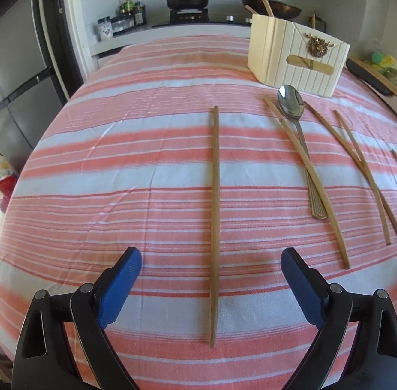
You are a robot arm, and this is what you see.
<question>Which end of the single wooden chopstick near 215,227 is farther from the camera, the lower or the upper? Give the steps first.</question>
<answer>Ends: upper 215,106; lower 212,347
Axis, lower to upper (right, down, forward): [0.05, -0.84, 0.53]
Result: upper</answer>
